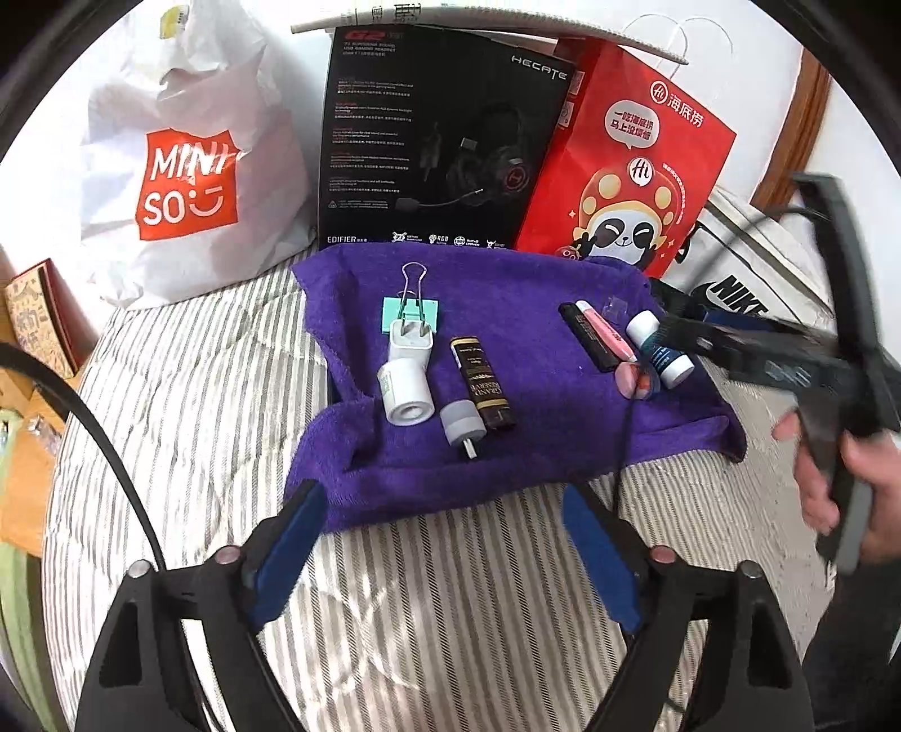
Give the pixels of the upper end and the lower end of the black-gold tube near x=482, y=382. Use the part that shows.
x=460, y=335 and x=503, y=431
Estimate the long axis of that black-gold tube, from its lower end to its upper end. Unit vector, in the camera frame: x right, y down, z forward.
[-0.30, -0.76, 0.58]
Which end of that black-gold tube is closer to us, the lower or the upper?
lower
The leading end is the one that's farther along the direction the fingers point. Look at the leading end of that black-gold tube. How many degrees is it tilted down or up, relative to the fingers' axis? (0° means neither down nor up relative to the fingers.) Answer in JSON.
{"direction": "up", "degrees": 41}
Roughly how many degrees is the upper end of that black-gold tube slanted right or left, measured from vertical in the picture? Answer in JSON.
{"direction": "left", "degrees": 24}
